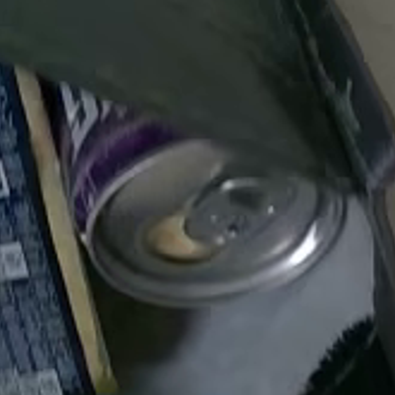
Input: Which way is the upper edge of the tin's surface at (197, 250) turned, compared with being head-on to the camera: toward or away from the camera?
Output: Toward.
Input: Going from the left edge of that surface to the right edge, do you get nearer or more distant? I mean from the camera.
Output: More distant.
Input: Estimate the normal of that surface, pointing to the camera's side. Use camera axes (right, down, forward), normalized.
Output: (0.15, 0.68, -0.72)
